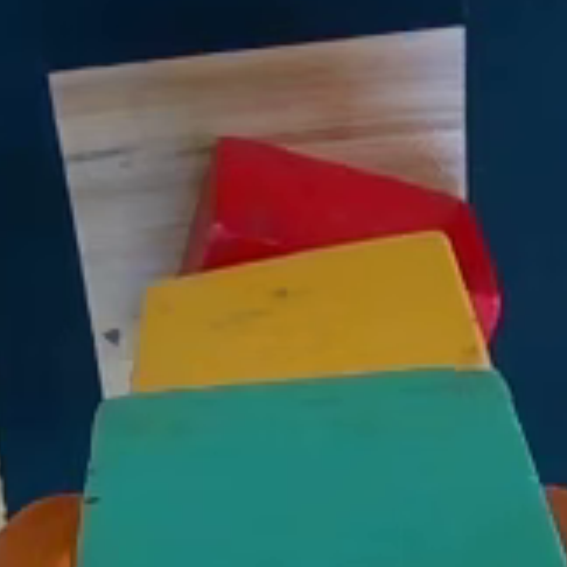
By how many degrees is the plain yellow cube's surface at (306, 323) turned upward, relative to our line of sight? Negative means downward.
59

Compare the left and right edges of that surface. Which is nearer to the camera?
The right edge

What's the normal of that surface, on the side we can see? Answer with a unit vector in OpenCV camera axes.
[-0.19, -0.86, -0.48]

